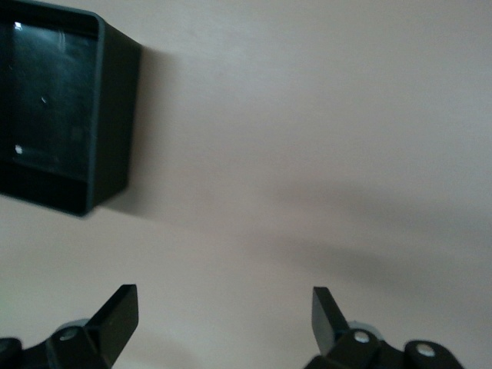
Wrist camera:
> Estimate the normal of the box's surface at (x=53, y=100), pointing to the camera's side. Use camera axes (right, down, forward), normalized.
x=-0.16, y=0.22, z=-0.96
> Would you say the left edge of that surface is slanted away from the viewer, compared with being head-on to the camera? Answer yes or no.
yes
